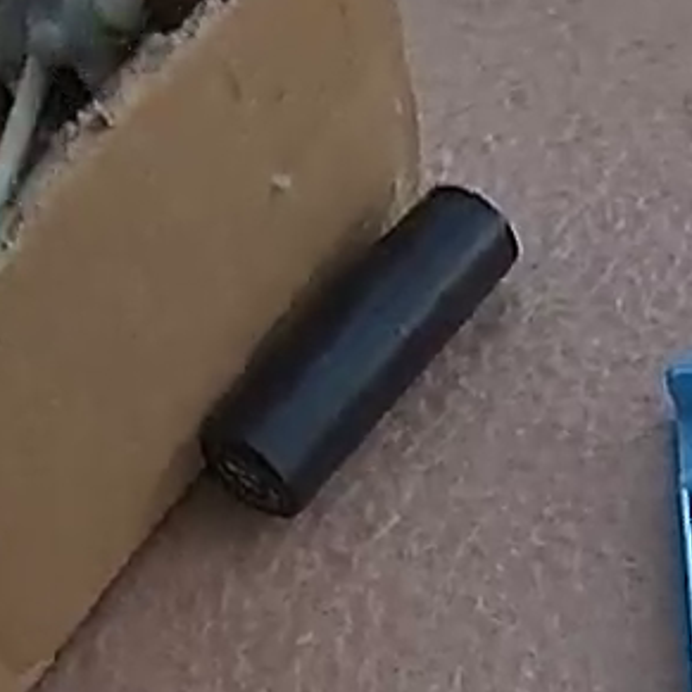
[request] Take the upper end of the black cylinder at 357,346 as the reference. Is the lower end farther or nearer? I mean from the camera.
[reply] Nearer
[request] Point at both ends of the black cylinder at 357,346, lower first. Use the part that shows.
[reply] 229,496 and 488,198
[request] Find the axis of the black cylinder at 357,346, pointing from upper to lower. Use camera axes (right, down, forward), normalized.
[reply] (-0.59, 0.68, -0.43)
